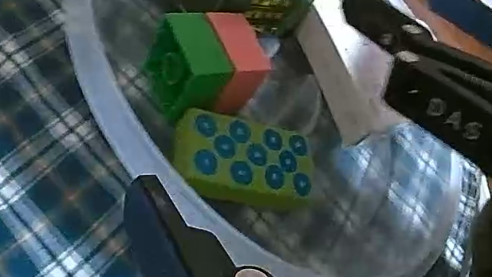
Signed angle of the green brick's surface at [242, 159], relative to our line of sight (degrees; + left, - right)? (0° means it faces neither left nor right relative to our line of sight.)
-34
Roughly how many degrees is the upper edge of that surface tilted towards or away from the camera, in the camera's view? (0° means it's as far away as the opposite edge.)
away by 26 degrees
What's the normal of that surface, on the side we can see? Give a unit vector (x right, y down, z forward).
[0.52, -0.41, -0.75]
